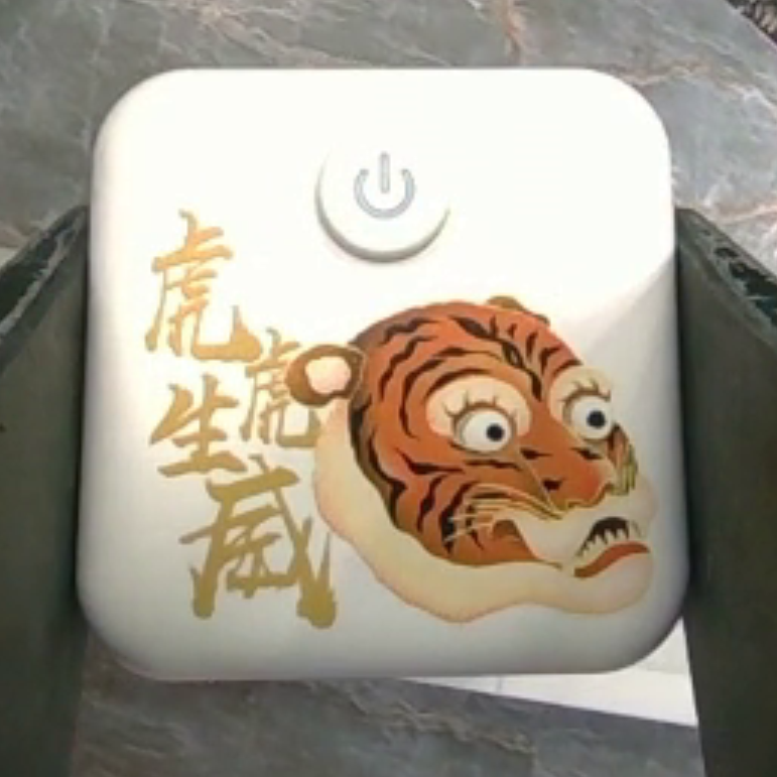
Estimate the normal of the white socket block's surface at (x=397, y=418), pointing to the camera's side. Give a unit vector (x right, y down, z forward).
(0.01, 0.00, -1.00)
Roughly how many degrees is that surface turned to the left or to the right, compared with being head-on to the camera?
1° to the right
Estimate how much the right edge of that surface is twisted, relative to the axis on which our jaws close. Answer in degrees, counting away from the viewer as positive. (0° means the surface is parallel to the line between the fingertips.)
1
